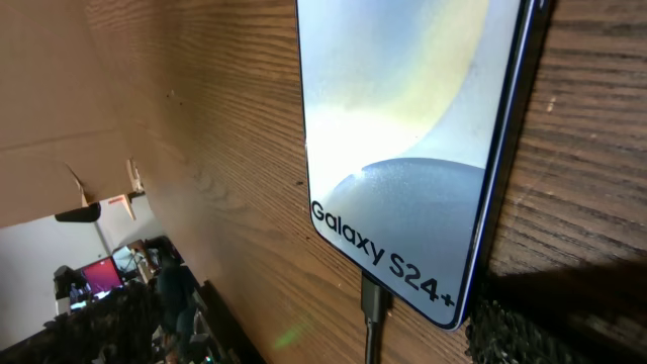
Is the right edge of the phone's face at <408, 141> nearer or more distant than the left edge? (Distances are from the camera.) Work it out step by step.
Normal (right, down, forward): x=-0.78, y=0.31, z=-0.55
Result: nearer
